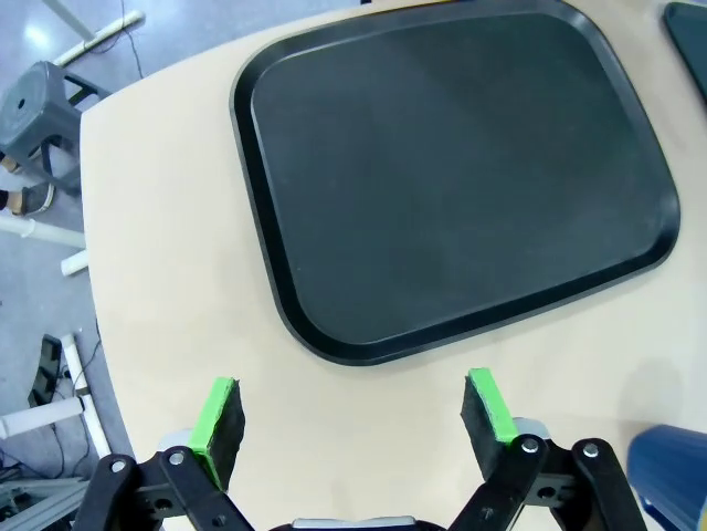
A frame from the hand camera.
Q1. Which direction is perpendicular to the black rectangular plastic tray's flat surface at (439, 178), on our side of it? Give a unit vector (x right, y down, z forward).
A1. (-0.05, -0.10, -0.99)

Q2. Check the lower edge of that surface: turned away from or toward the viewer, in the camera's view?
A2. toward

